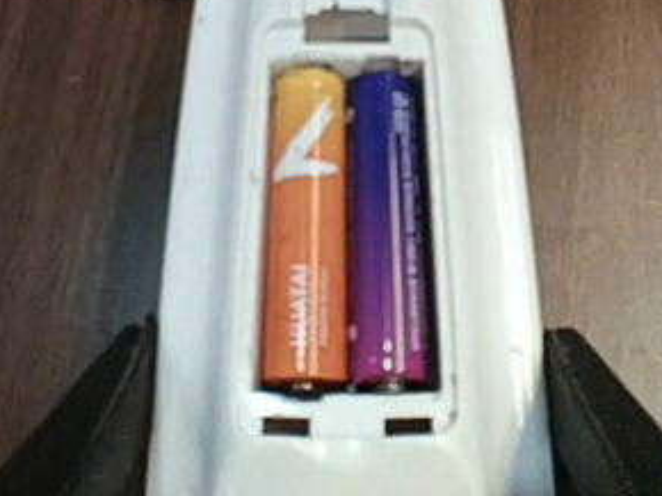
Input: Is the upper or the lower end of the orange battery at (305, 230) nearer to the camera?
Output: Lower
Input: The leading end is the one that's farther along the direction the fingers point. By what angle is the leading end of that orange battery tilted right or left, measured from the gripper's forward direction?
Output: 0°
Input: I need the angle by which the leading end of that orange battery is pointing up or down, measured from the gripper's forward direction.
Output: Up by 26°
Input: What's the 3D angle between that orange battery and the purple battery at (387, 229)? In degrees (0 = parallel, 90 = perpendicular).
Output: 1°
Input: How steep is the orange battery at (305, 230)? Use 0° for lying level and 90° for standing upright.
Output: 4°
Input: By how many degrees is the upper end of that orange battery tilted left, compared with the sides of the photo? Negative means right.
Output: -2
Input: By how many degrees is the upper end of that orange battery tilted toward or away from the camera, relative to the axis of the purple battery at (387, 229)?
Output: 0°
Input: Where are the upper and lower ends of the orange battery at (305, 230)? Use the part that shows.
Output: (311, 69) and (299, 392)
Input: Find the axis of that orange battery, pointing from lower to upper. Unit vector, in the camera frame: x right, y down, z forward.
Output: [0.02, -0.95, 0.33]
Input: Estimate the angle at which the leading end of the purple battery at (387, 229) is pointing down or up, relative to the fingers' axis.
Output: Up by 26°
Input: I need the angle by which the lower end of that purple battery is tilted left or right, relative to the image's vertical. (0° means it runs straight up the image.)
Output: Right by 1°
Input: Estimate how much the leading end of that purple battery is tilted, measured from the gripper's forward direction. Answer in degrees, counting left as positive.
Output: 0
